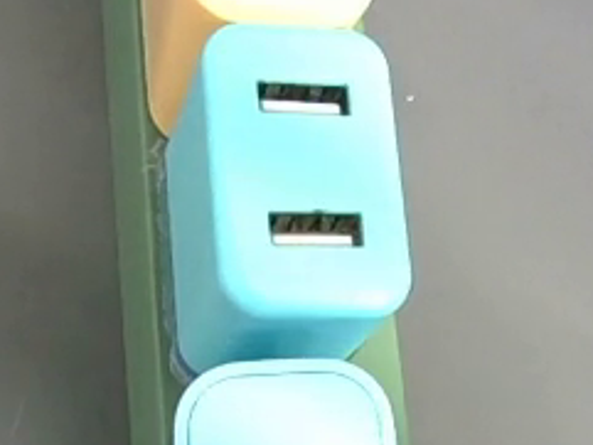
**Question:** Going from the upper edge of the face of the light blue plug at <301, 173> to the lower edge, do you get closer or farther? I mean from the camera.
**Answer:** Closer.

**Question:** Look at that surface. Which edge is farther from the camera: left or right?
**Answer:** Right.

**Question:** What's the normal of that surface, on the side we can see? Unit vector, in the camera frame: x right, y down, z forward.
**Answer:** (0.29, -0.36, -0.88)

